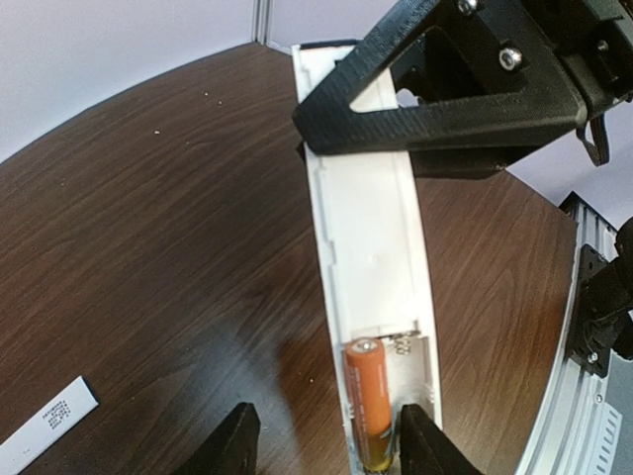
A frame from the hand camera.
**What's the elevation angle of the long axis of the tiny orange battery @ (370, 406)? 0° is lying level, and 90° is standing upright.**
39 degrees

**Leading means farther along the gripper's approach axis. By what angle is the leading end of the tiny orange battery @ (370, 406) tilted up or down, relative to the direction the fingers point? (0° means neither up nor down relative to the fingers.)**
71 degrees up

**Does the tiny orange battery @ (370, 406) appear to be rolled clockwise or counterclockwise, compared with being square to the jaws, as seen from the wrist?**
Counterclockwise

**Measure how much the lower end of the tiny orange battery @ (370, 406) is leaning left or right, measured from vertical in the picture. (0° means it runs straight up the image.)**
6 degrees right

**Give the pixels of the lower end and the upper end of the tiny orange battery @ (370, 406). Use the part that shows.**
(377, 473) and (363, 338)

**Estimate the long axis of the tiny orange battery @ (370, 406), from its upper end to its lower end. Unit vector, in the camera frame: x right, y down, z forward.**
(0.14, 0.99, 0.06)

